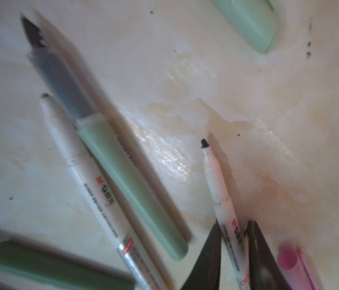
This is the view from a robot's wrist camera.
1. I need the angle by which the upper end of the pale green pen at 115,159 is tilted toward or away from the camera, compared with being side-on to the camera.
4° toward
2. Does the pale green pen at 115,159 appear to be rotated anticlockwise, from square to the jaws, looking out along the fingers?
Yep
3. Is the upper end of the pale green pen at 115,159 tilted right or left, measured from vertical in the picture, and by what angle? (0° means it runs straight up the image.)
34° left
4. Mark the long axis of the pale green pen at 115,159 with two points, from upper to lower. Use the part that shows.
18,17 and 182,258
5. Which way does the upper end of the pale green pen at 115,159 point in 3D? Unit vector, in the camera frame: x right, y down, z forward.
(-0.49, -0.86, -0.12)
